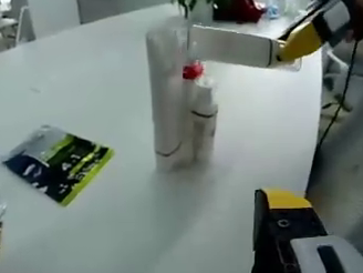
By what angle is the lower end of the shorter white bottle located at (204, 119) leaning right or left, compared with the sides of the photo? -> left by 1°
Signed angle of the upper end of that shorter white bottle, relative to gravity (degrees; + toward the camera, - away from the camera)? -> -3
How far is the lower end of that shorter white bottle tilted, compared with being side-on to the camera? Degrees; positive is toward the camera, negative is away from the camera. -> -33
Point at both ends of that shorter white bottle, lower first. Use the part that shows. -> (202, 162) and (204, 77)
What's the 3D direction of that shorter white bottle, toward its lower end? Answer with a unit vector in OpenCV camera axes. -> (0.03, 0.81, 0.59)
